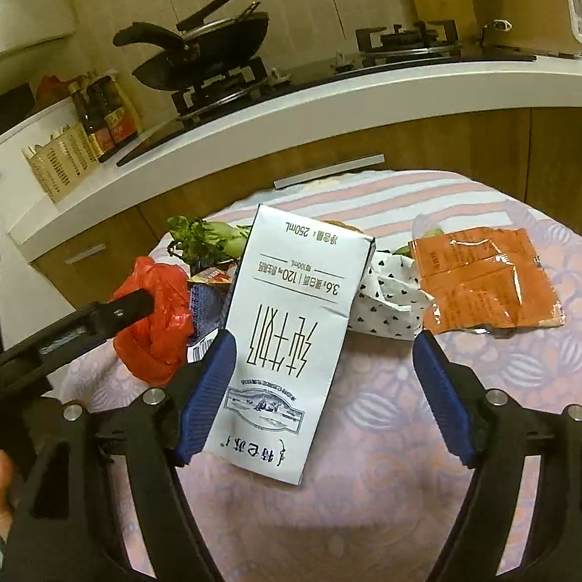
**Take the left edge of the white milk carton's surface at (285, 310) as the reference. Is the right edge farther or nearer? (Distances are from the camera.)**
Nearer.

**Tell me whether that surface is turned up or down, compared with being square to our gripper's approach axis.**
Up.

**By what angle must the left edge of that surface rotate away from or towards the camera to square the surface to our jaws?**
Turn it 5° towards the camera.

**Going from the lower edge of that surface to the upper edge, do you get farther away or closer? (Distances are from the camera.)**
Closer.

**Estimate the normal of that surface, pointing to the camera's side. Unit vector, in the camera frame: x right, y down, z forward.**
[-0.20, 0.07, -0.98]

